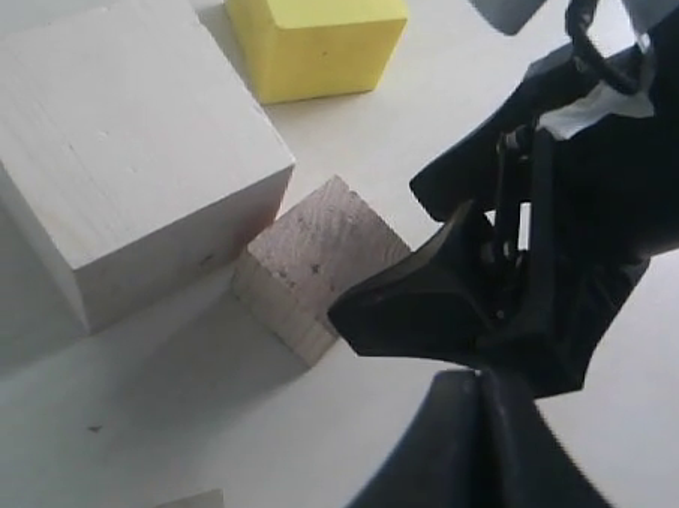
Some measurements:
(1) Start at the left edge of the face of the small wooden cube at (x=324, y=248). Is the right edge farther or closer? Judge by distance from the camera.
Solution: farther
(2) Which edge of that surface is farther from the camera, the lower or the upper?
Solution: upper
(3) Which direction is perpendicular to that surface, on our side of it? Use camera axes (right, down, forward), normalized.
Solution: [0.21, -0.34, -0.92]
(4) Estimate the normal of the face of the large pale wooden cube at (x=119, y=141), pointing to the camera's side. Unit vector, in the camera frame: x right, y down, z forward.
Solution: [0.21, -0.33, -0.92]
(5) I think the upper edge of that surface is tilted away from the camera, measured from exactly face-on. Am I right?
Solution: yep
